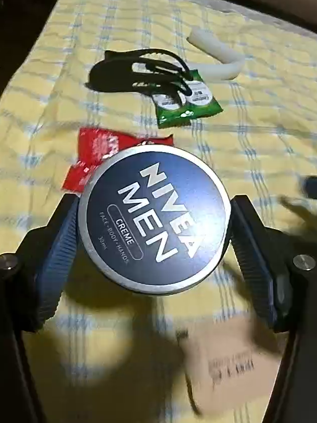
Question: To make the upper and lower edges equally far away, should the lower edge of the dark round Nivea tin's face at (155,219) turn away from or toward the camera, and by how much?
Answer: turn it 11° away from the camera

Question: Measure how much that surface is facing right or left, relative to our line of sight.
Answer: 2° right

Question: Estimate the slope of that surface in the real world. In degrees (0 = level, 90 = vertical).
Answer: 20°

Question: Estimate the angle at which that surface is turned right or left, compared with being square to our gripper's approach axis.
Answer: 2° right

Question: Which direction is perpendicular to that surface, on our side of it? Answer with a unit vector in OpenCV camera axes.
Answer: [0.05, -0.23, -0.97]

